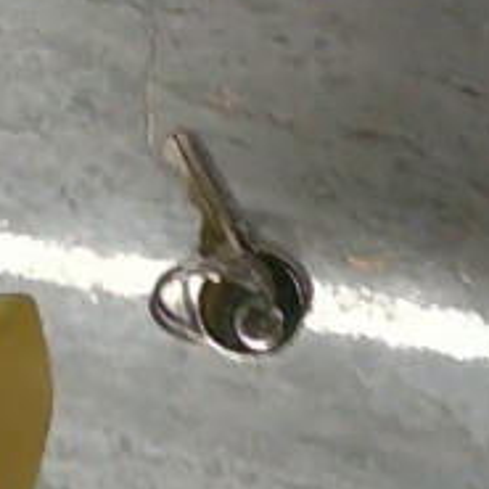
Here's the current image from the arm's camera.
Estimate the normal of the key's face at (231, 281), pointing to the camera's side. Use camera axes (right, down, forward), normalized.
(-0.35, 0.31, -0.88)
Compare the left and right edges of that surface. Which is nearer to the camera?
The right edge
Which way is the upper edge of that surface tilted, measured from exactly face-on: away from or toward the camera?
Toward the camera
